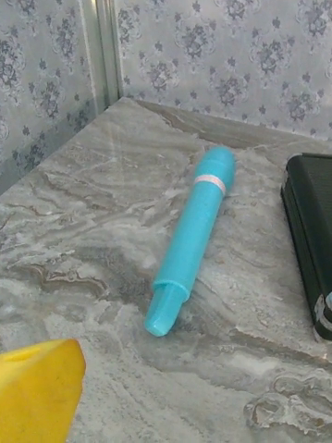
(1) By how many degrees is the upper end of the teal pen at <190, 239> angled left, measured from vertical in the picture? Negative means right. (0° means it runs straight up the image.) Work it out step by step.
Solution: Ends: upper <225, 147>; lower <153, 335>
Result: -21
